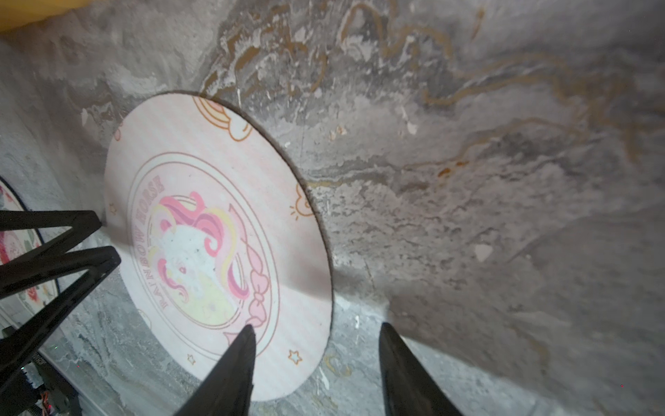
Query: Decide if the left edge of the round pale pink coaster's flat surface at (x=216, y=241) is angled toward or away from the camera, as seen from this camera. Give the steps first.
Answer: Normal (right, down, forward): x=-0.36, y=0.25, z=-0.90
Result: away
